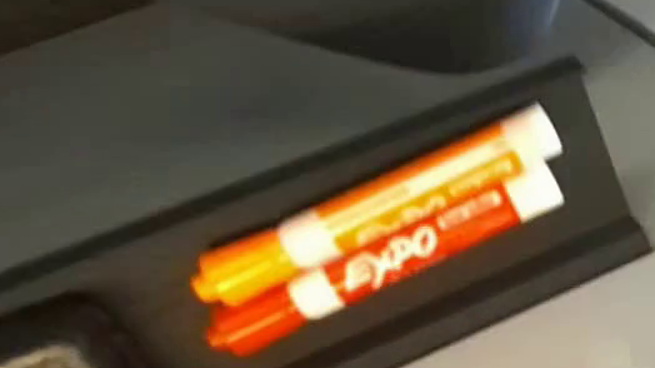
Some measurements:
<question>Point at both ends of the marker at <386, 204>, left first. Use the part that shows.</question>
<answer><195, 292> and <553, 126></answer>
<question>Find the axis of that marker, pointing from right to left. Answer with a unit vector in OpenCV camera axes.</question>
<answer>[-0.88, 0.46, 0.11]</answer>
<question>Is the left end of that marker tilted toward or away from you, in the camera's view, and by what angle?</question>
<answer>5° away</answer>
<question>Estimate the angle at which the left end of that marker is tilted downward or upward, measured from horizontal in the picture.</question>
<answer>25° down</answer>
